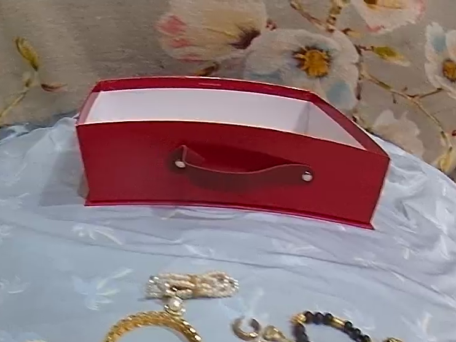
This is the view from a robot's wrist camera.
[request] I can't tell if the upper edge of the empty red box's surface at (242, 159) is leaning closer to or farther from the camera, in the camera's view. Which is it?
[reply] closer
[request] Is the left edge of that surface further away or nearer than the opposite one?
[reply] nearer
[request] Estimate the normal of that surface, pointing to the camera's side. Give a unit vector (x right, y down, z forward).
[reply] x=0.14, y=0.42, z=-0.89
